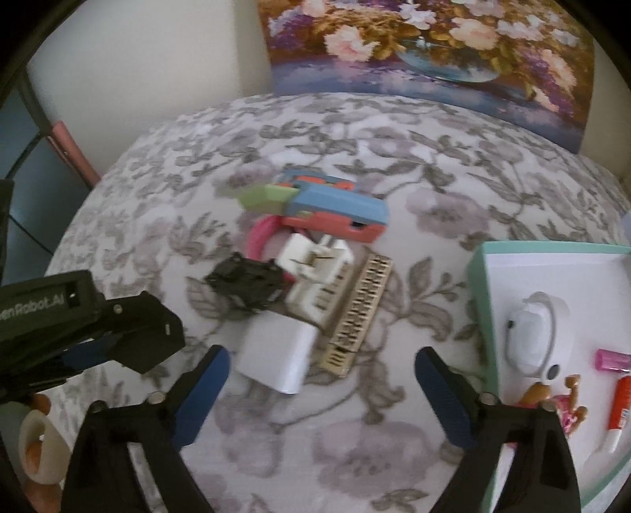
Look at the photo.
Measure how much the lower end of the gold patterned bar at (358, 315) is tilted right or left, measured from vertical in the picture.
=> Left by 23 degrees.
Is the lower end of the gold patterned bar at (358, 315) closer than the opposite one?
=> Yes.
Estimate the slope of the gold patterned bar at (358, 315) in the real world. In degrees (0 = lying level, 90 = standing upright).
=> 0 degrees.
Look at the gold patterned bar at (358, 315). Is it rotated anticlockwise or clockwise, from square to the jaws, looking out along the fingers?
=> Clockwise.
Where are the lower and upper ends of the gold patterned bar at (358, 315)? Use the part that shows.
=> (332, 373) and (382, 255)
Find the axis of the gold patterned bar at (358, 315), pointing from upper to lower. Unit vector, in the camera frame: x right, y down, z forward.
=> x=-0.43, y=0.81, z=-0.41
